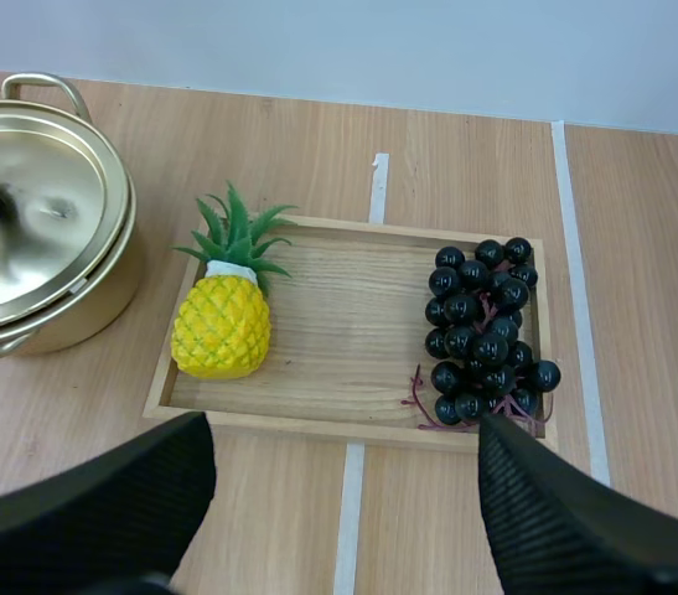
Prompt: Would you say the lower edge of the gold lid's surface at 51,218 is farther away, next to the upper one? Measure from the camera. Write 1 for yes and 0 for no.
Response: 0

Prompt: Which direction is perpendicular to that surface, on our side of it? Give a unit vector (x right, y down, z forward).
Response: x=-0.01, y=-0.45, z=-0.89

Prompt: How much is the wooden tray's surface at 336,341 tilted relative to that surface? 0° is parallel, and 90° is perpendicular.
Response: 3 degrees

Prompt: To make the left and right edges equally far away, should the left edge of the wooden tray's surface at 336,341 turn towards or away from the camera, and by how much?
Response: turn it towards the camera by 4 degrees

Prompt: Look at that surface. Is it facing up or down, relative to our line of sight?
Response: up

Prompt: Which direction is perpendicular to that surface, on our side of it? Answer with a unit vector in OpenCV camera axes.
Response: x=-0.05, y=-0.43, z=-0.90

